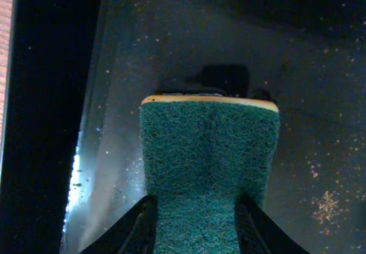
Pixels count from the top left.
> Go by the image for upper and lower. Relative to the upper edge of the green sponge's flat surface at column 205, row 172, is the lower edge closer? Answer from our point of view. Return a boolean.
false
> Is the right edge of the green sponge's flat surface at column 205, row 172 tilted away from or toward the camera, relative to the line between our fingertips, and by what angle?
toward the camera by 3°
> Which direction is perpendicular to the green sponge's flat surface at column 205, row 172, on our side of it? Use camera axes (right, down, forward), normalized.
(-0.10, 0.23, -0.97)
